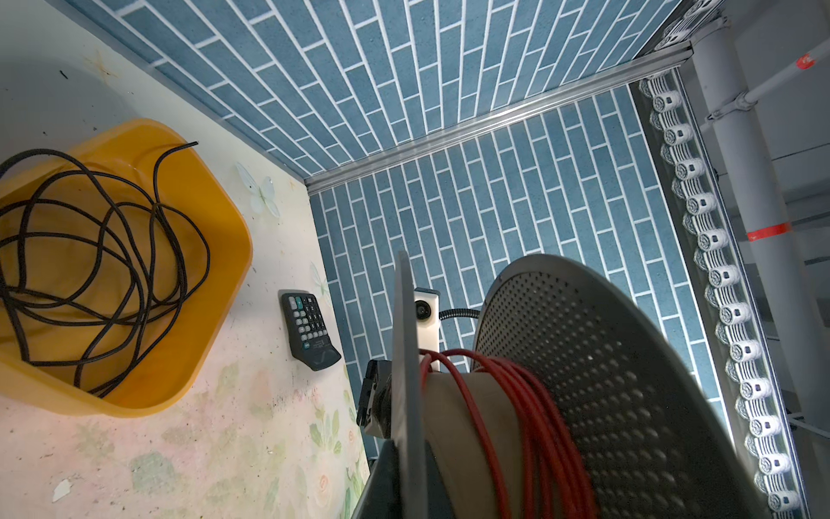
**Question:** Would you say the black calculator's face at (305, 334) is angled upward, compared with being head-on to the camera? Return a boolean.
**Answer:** true

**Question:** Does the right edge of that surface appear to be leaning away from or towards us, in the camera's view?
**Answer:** away from us

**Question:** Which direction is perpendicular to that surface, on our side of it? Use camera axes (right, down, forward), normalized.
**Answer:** x=0.91, y=-0.41, z=-0.09

